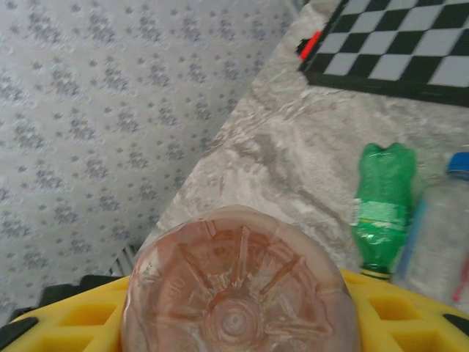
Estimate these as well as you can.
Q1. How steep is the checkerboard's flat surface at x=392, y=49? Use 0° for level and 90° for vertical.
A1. 0 deg.

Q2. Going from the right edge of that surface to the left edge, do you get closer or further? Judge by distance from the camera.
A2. Further.

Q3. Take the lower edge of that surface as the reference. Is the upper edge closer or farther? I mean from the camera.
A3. Farther.

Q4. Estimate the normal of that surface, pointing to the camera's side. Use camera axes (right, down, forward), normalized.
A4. (-0.63, -0.41, -0.67)

